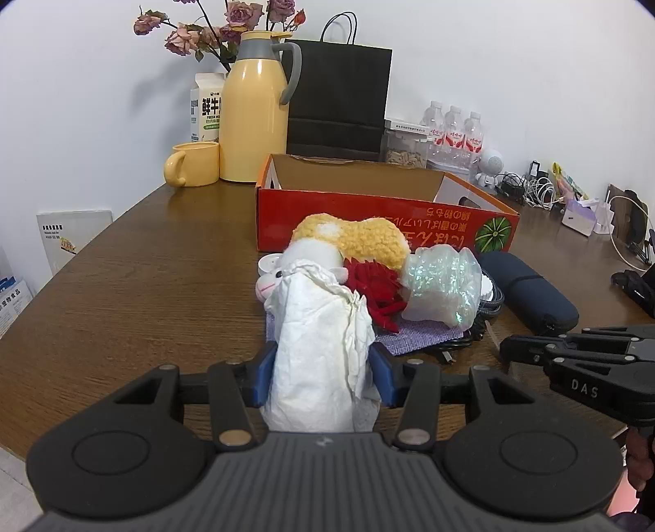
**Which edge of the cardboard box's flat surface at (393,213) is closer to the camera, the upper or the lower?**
upper

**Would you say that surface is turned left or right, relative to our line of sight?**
right

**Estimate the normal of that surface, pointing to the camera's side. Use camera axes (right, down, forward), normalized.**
x=0.11, y=0.55, z=-0.83

